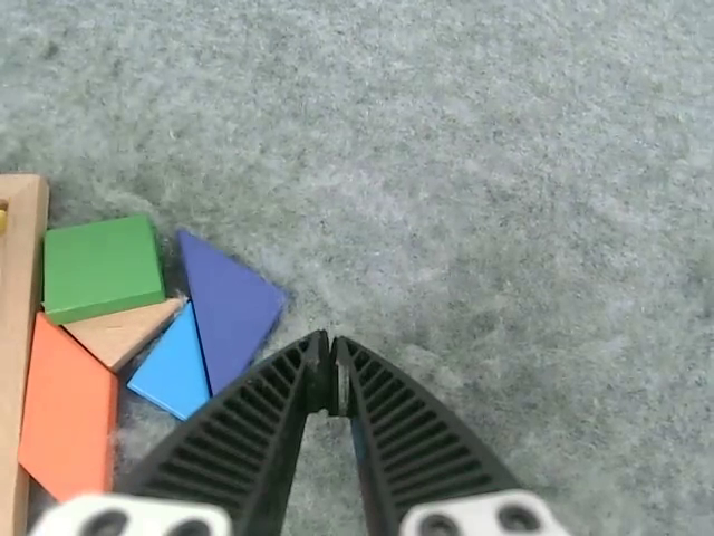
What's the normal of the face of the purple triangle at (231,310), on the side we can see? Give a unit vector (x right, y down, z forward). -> (0.20, -0.34, -0.92)
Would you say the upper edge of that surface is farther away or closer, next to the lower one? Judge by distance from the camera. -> Farther away.
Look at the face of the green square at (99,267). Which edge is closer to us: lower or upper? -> Lower.
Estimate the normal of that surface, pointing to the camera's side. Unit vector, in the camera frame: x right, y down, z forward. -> (0.20, -0.46, -0.87)
